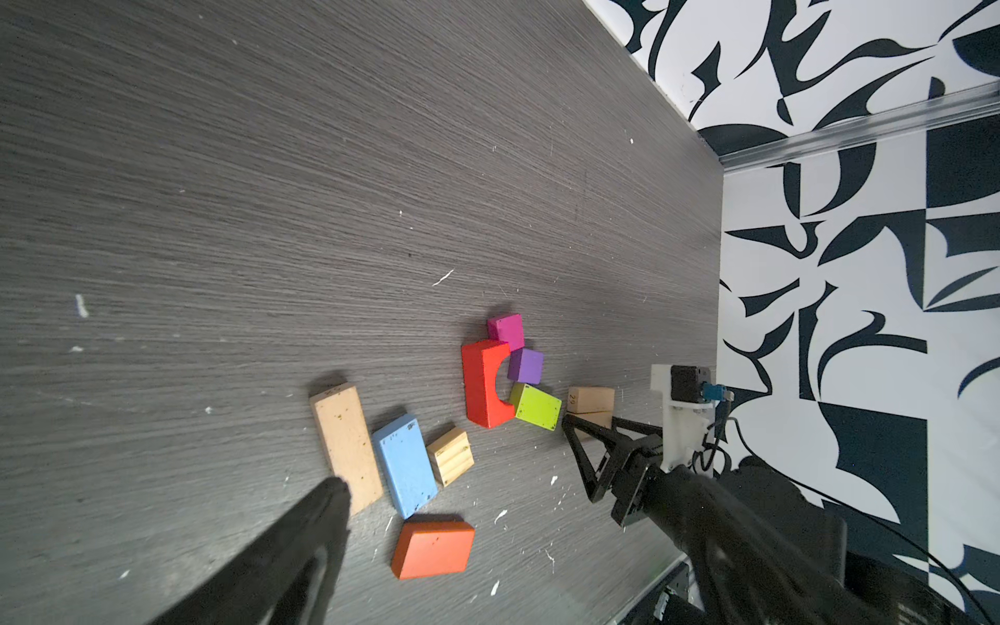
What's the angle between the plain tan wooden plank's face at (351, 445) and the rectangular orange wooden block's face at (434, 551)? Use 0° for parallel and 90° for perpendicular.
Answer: 0°
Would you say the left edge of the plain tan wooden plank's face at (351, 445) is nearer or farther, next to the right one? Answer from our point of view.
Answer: nearer
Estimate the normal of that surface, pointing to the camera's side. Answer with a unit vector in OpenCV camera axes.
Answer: (0.64, 0.04, -0.77)
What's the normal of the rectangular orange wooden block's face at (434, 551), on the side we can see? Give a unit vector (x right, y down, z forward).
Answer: (0.64, 0.03, -0.77)
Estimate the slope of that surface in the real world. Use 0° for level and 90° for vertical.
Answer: 1°
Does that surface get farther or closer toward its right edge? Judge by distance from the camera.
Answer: farther
